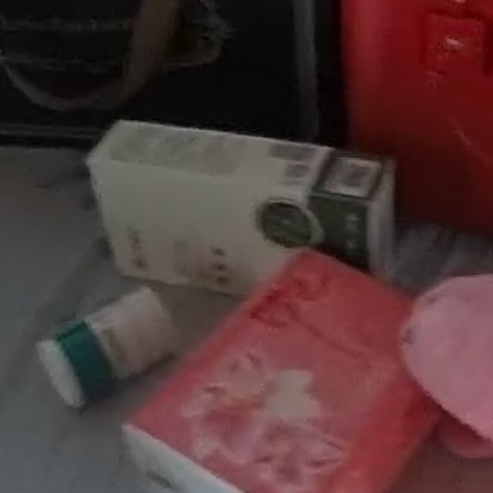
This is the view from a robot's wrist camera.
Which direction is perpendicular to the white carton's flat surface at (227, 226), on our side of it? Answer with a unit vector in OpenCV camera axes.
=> [-0.39, 0.62, -0.68]
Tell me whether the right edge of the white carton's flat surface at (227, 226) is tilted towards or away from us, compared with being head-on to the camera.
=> Towards
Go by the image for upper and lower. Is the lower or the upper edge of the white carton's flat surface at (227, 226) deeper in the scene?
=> Lower
